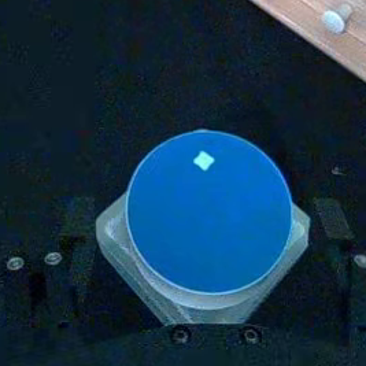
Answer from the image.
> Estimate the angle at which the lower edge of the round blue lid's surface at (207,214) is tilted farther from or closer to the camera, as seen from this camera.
19° closer
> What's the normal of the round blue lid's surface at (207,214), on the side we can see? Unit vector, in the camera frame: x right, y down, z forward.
x=-0.01, y=-0.38, z=-0.93
